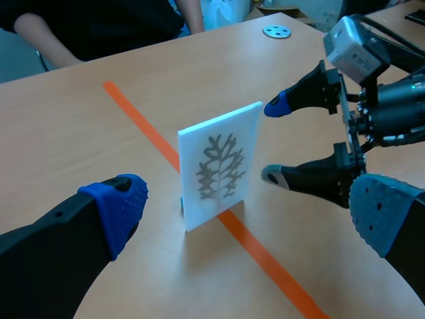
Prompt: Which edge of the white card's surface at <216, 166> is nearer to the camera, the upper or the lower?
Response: upper

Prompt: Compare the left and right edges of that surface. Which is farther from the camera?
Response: right

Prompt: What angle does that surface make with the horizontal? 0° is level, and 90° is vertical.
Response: 88°

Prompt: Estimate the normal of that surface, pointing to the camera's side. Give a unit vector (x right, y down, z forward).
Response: [0.57, 0.59, -0.57]

